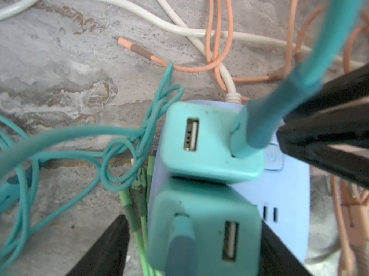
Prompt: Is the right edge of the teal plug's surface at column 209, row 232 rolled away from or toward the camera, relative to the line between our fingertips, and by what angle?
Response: 0 degrees.

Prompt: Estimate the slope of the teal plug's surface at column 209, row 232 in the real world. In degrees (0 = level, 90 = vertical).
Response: 2 degrees.

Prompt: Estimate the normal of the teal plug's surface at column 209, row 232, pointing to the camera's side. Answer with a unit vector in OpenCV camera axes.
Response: (0.00, -0.05, -1.00)

